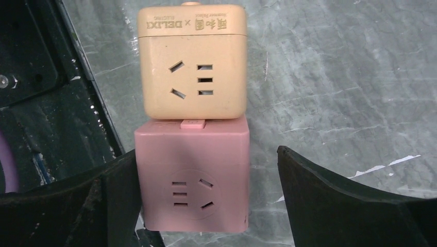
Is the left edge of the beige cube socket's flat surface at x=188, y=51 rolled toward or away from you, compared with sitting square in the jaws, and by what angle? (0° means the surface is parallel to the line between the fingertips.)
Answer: away by 1°
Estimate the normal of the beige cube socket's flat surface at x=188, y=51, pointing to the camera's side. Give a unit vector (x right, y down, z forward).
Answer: [-0.04, 0.22, -0.97]
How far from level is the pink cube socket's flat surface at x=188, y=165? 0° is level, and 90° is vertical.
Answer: 4°
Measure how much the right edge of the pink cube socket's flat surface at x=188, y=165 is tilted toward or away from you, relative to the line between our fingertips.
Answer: toward by 1°
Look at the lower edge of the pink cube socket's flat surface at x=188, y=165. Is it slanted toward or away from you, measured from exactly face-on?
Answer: away
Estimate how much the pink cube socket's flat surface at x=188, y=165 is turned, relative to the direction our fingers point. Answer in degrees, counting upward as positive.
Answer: 39
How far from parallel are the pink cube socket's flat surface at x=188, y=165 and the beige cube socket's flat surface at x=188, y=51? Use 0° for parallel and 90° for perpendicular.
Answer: 2°
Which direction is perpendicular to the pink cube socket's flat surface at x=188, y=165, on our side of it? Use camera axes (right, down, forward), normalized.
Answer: [-0.04, 0.19, -0.98]
